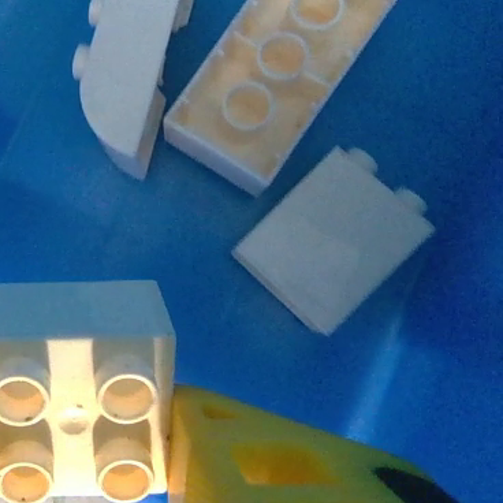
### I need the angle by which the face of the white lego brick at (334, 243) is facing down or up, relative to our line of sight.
Up by 4 degrees

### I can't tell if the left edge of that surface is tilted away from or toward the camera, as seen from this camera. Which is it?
Toward

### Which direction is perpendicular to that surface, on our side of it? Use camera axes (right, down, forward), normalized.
[0.11, -0.06, -0.99]

